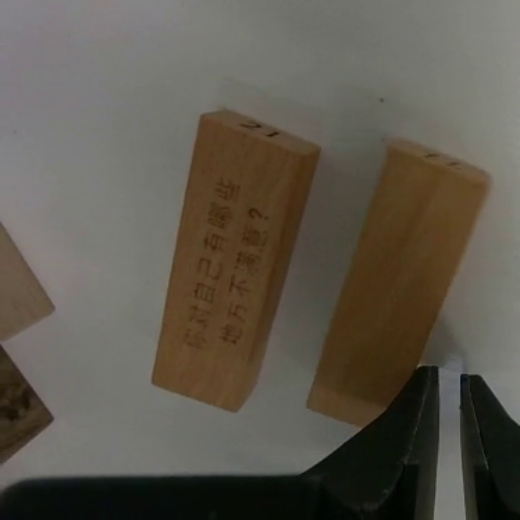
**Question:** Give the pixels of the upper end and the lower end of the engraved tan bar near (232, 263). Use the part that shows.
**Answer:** (261, 119) and (204, 408)

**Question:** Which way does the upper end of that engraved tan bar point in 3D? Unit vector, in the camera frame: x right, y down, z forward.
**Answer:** x=0.20, y=-0.90, z=-0.40

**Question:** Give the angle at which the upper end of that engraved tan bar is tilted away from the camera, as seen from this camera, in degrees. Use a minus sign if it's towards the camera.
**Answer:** -26

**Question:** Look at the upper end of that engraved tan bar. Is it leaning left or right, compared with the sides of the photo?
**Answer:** right

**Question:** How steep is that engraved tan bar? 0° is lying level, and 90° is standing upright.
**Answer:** 0°

